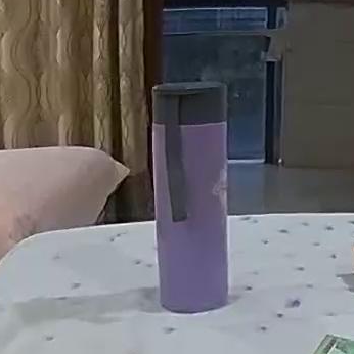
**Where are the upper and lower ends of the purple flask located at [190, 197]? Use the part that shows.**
[188, 82] and [195, 313]

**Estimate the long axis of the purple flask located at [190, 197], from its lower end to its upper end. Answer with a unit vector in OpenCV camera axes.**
[-0.04, -0.98, -0.21]

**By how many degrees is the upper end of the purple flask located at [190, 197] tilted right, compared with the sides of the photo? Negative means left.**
-2

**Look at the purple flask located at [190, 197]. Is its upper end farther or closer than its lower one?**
closer

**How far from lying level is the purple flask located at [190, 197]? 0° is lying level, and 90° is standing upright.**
90°

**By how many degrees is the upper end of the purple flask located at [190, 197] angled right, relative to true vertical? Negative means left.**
0

